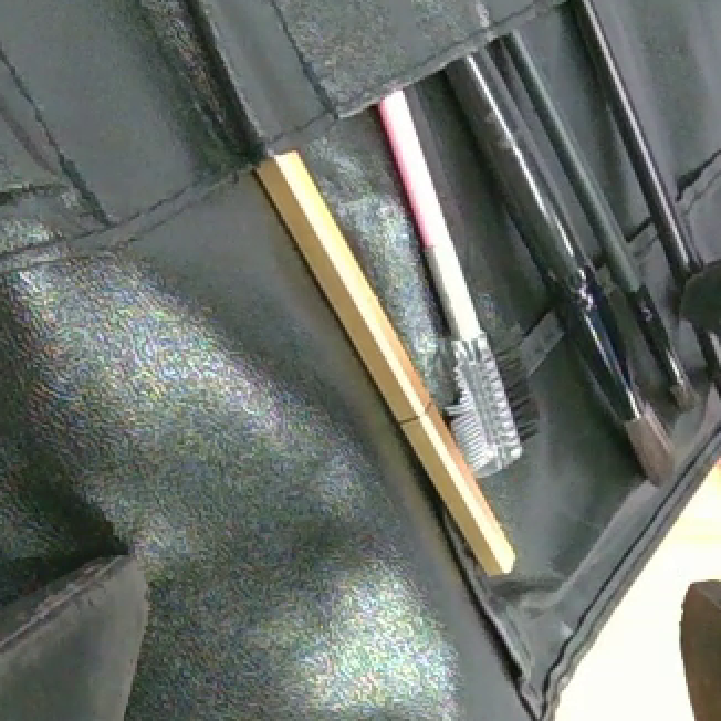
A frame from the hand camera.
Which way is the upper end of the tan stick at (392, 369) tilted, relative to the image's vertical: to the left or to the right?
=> Left
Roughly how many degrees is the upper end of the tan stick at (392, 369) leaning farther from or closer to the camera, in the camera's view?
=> 19° closer
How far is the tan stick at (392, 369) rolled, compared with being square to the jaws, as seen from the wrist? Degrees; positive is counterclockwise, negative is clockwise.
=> 30
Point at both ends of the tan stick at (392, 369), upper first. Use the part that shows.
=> (274, 156) and (505, 573)
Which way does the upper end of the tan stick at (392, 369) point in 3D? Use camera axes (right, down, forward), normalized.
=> [-0.47, -0.83, -0.29]
